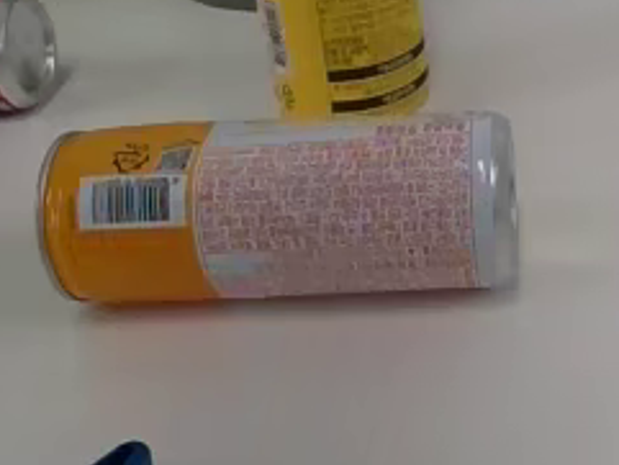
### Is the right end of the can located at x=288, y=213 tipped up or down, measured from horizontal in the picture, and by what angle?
0°.

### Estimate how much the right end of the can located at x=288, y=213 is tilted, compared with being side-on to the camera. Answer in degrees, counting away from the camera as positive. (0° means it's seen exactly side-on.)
-16

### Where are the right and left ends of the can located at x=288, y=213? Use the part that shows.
x=517, y=212 and x=37, y=214

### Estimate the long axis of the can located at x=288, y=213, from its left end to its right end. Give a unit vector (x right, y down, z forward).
x=0.97, y=0.00, z=-0.24

